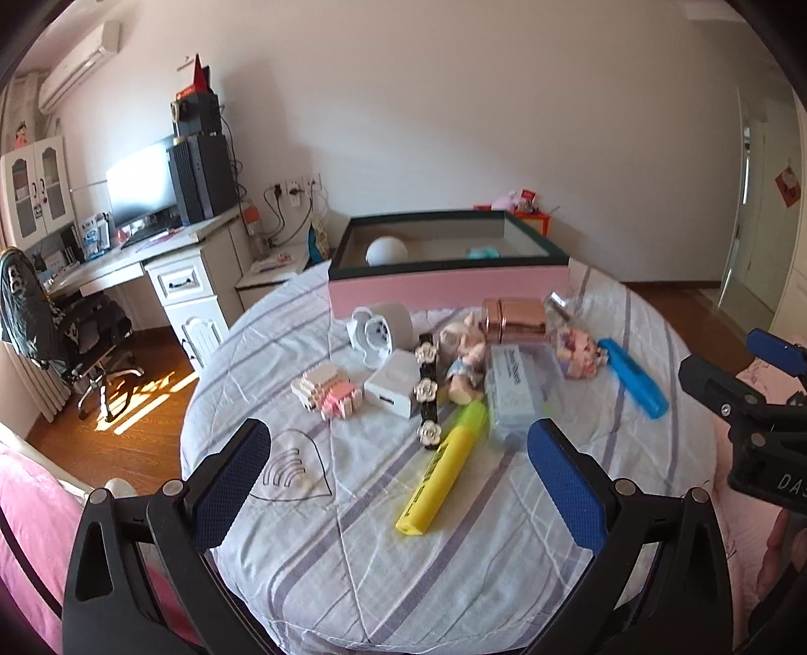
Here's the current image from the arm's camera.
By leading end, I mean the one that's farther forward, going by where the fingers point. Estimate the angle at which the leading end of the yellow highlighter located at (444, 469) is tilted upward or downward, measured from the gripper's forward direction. up by 23°
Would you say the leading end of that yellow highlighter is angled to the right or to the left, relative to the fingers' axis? right
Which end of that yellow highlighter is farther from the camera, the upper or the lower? upper
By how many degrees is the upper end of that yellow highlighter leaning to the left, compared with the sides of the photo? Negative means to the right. -29
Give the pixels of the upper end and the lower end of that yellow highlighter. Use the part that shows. (479, 401) and (406, 535)
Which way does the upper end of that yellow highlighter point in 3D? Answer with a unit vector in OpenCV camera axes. [0.48, -0.52, 0.70]
